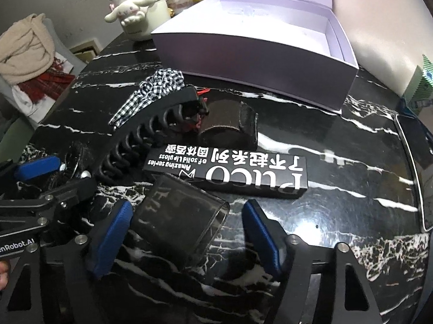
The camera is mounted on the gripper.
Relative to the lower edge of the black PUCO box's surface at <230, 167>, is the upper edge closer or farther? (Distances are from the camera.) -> Farther
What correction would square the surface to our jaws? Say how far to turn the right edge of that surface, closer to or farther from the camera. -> Turn it farther from the camera by 12°
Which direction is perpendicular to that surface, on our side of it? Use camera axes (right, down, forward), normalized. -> x=-0.08, y=-0.46, z=-0.89
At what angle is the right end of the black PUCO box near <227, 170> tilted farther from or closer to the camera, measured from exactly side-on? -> Closer to the camera by 6°
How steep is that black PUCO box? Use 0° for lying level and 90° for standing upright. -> 1°
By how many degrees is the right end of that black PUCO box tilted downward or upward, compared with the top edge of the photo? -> Downward by 10°
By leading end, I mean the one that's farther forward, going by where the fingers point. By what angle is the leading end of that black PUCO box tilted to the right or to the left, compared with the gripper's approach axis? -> To the left by 70°
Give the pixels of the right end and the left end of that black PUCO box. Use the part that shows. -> <308, 182> and <145, 155>
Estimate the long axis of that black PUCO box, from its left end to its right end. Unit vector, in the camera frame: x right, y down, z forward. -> x=0.98, y=0.16, z=-0.15
